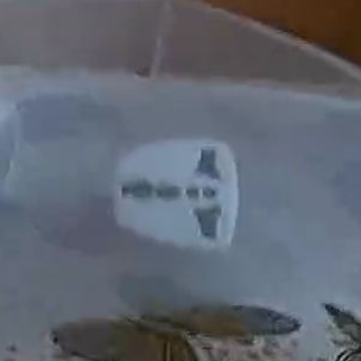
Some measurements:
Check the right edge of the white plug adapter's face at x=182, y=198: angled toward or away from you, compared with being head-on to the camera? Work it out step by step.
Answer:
Normal (right, down, forward): (0.50, 0.49, -0.71)
Result: away
